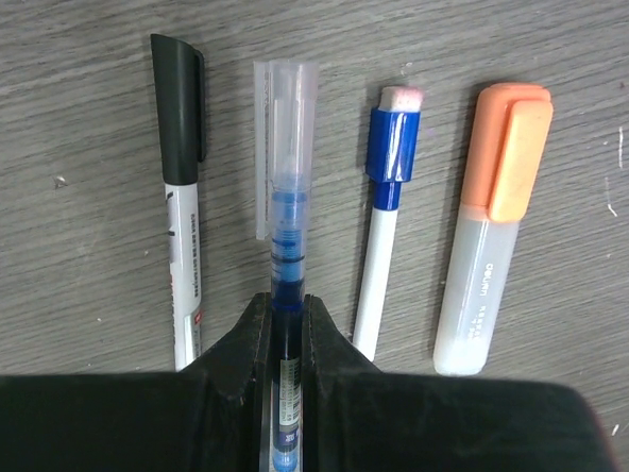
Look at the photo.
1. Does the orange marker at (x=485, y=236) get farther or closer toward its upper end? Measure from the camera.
Closer.
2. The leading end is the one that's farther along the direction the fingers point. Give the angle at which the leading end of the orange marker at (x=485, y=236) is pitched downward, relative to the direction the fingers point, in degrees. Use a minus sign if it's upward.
-66
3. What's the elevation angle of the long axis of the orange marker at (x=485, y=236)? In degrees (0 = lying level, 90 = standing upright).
2°.
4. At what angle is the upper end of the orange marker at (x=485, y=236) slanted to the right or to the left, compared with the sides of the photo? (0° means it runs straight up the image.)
13° right.
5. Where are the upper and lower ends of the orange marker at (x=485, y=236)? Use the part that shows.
(x=522, y=83) and (x=451, y=377)
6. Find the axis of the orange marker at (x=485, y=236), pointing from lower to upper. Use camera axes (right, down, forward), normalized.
(0.03, -0.91, -0.40)
